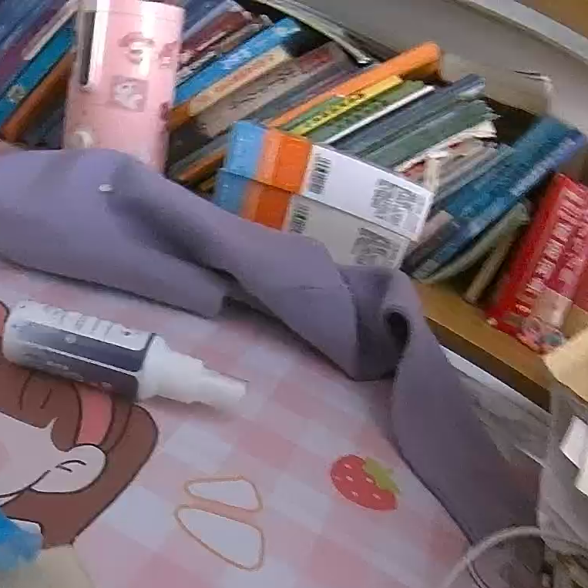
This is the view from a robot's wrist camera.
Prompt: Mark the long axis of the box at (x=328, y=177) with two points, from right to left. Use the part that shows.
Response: (x=425, y=221) and (x=228, y=141)

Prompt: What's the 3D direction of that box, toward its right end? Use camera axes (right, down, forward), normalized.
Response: (0.93, 0.37, -0.01)

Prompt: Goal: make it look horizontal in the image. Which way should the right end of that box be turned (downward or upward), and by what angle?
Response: turn it upward by 22 degrees

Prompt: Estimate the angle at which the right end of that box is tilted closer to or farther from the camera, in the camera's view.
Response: closer to the camera by 1 degree

